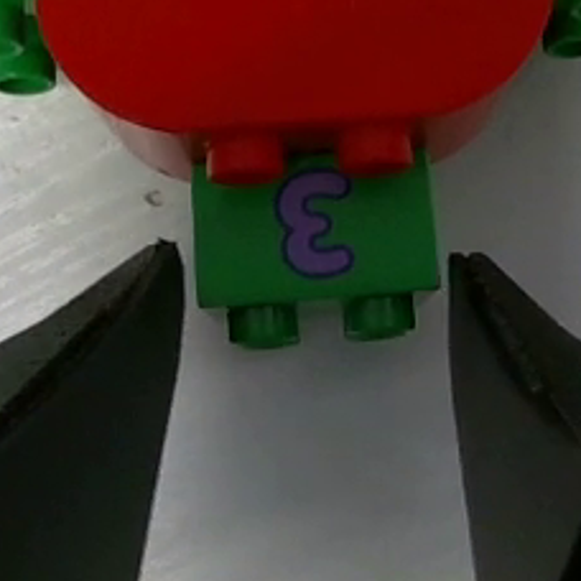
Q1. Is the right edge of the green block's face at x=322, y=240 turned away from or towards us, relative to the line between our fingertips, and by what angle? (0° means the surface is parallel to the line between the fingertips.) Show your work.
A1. Normal (right, down, forward): (-0.04, 0.02, -1.00)
Line between the fingertips: (1.00, 0.02, -0.07)
Result: 2° away from us

